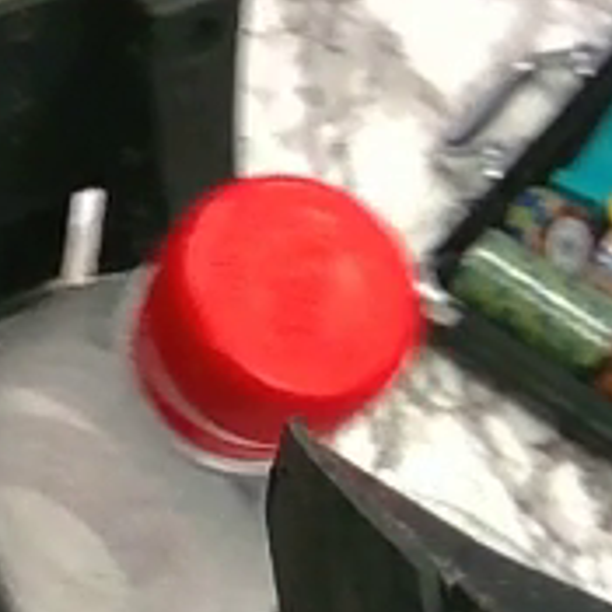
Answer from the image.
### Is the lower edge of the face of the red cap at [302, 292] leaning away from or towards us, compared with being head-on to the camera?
towards

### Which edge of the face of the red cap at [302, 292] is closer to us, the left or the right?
left

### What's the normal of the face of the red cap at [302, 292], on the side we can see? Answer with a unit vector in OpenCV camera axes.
(0.36, -0.33, -0.87)

